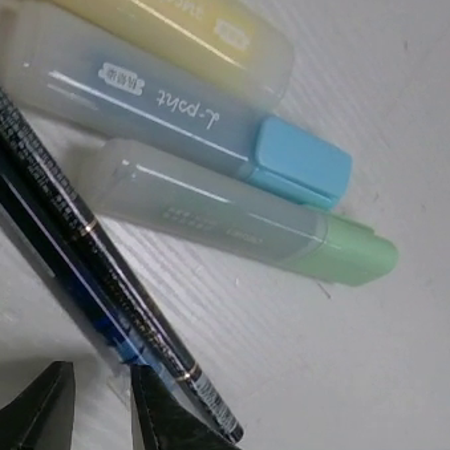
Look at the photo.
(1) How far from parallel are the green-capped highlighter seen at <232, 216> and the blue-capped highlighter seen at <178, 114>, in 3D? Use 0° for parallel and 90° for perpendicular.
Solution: 2 degrees.
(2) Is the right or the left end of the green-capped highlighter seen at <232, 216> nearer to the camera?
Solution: The left end.
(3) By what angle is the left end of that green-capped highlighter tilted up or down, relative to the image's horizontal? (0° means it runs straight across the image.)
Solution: Up by 19 degrees.
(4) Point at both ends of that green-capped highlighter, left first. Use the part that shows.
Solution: <83, 165> and <392, 271>
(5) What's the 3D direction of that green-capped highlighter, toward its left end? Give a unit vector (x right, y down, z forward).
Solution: [-0.76, -0.26, -0.60]
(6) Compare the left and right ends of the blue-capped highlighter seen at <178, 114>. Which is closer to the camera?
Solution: The left end.
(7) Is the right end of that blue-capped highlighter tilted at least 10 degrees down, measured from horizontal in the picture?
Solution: Yes.
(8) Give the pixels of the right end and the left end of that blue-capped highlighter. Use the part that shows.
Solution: <348, 186> and <3, 42>
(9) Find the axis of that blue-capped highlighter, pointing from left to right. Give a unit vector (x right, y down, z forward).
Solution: [0.78, 0.26, 0.57]
